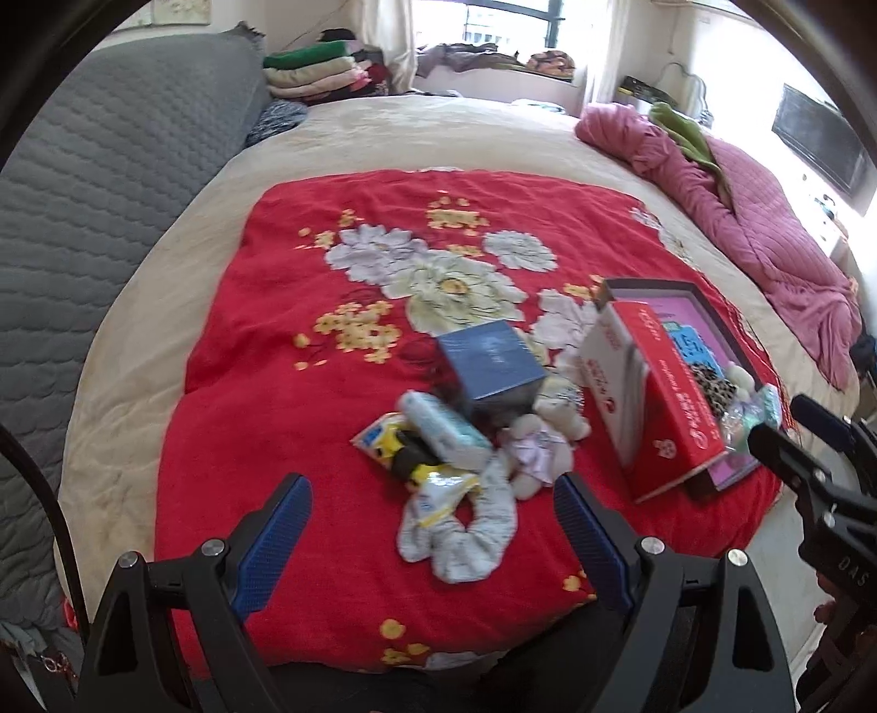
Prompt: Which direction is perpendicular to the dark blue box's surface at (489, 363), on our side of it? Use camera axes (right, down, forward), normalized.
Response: x=0.05, y=-0.65, z=-0.76

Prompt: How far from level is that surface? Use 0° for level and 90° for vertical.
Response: 3 deg.

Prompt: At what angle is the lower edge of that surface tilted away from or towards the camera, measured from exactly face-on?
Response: Towards the camera by 40 deg.

